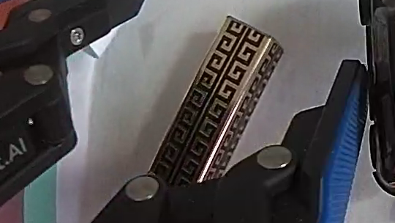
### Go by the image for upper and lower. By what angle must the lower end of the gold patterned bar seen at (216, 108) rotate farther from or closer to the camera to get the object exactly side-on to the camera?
Turn it closer to the camera by 1 degree

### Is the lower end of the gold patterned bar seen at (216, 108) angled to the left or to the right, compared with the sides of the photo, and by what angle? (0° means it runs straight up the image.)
To the left by 26 degrees

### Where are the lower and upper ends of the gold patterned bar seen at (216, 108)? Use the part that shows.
(178, 189) and (257, 28)

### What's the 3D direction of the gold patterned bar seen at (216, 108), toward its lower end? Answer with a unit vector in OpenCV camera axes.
(-0.47, 0.88, 0.05)

